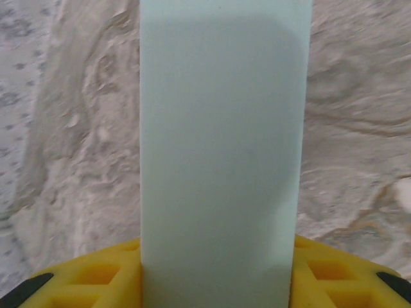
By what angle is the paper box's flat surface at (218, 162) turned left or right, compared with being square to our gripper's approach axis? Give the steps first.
Normal (right, down, forward): [-0.14, 0.09, -0.99]
Fingers: [0.02, -0.43, 0.90]
Result: 7° left.
